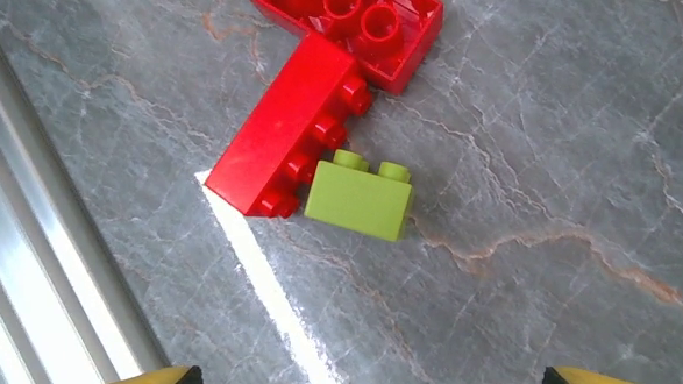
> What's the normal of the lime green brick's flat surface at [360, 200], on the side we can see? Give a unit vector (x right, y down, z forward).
(-0.17, -0.05, -0.98)
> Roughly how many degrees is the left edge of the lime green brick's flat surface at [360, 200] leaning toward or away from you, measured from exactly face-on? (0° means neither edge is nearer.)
7° away
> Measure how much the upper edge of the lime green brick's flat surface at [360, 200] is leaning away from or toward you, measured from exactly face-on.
2° away
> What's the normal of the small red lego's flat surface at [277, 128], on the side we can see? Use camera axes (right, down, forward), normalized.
(-0.21, -0.06, -0.98)
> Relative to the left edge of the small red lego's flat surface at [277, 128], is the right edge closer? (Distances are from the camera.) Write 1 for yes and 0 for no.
1
